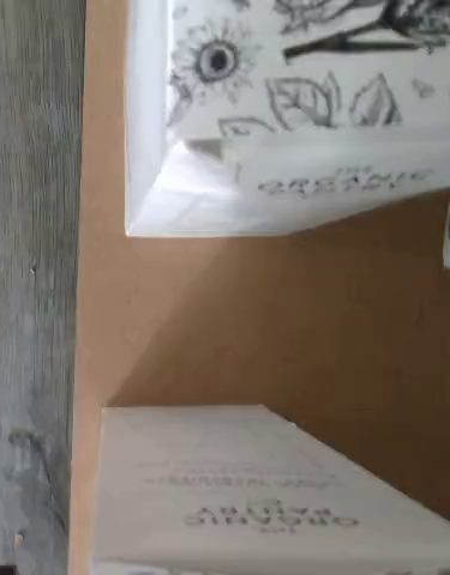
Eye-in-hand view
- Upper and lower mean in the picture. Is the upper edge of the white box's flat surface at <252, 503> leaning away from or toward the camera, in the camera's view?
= Away
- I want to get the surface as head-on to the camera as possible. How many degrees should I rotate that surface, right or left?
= Turn it right by 1 deg
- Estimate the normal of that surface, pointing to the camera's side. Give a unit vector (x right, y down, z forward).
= x=-0.03, y=-1.00, z=0.03
